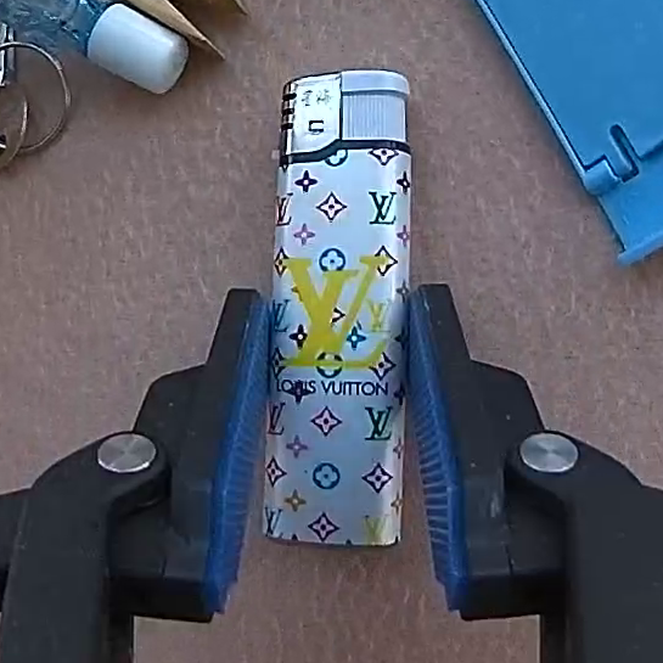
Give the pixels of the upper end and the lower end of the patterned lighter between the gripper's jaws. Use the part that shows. (x=349, y=70) and (x=332, y=547)
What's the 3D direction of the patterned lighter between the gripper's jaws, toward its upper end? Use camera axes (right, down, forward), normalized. [0.04, -1.00, 0.00]
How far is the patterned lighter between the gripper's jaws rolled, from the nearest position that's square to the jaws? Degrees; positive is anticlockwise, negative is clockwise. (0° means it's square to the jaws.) -2
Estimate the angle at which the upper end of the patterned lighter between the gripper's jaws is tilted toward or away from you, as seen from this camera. away by 2 degrees
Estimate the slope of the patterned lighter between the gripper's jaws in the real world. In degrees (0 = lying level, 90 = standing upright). 0 degrees
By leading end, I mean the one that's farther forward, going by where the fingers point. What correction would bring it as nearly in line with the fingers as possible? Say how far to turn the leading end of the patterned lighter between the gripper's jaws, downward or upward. turn it down by 59 degrees
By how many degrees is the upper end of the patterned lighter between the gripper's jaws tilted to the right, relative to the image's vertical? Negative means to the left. 2
